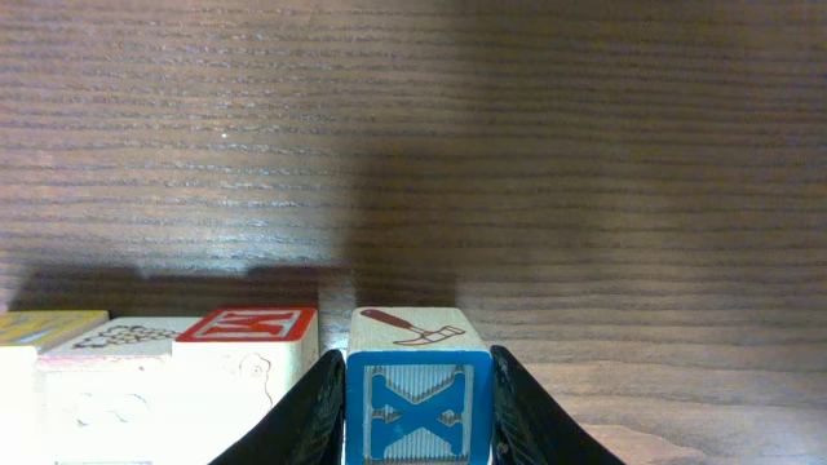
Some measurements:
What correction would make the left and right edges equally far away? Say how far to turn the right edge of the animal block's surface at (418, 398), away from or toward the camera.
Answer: Turn it 8 degrees toward the camera
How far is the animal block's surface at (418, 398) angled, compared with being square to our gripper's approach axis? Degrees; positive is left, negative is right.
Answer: -8
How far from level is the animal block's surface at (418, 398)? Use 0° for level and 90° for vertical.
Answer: 8 degrees
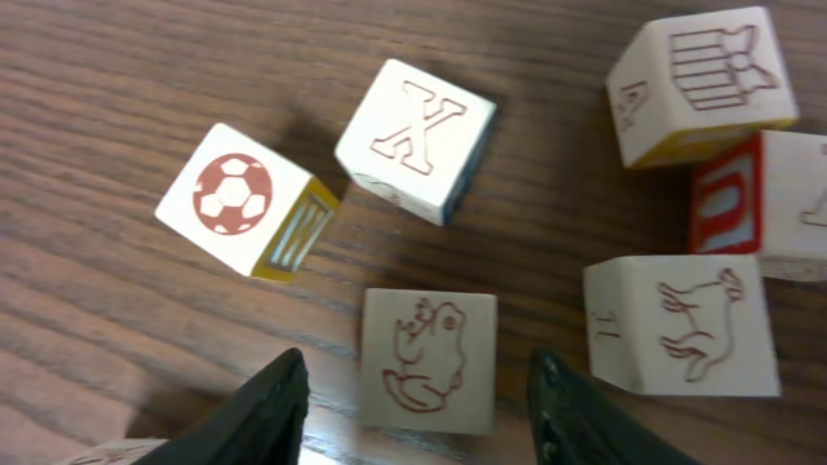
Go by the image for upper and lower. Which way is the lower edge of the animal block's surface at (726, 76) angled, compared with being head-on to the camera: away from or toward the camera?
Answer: Toward
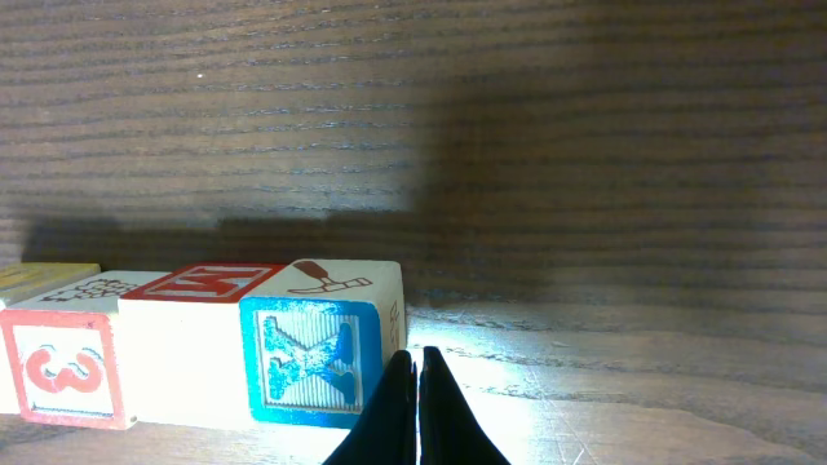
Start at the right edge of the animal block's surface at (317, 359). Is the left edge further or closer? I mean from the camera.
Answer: Further
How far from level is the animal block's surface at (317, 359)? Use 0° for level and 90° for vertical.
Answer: 1 degree
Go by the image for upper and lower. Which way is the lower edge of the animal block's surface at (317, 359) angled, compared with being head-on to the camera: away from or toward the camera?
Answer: Away
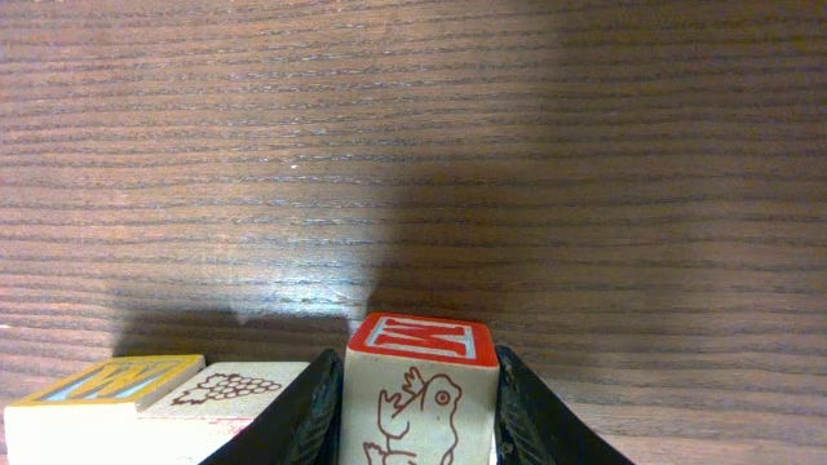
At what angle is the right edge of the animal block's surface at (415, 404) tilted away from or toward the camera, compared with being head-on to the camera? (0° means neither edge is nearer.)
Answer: 2 degrees toward
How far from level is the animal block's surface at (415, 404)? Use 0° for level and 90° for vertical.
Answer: 7 degrees
